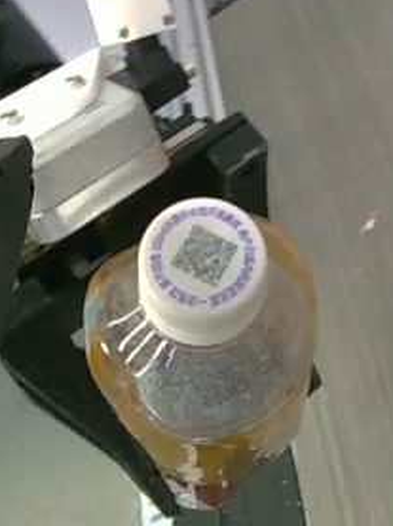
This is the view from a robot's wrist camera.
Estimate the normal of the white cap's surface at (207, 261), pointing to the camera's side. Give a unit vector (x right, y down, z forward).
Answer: [-0.06, -0.29, -0.95]
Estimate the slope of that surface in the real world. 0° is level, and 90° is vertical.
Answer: 36°
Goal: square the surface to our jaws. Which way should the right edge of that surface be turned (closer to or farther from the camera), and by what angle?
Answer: Turn it 1° farther from the camera
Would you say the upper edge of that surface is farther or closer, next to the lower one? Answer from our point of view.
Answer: Farther
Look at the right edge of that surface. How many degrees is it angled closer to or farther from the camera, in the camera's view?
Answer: 3° closer to the camera
